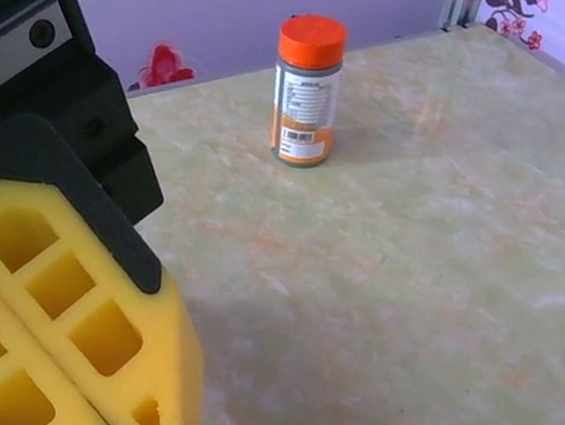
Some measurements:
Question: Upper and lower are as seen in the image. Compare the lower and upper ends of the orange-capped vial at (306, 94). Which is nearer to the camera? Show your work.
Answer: Ends: upper (314, 15); lower (299, 166)
Axis, lower to upper (right, down, forward): x=0.06, y=-0.79, z=-0.61
Result: upper

